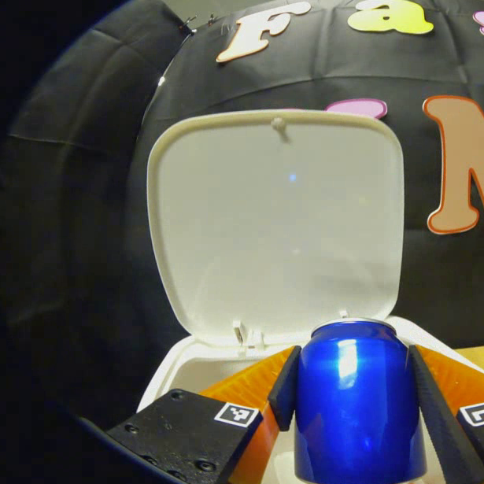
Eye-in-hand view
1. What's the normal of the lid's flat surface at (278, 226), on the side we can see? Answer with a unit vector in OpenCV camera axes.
[-0.11, 0.20, -0.97]
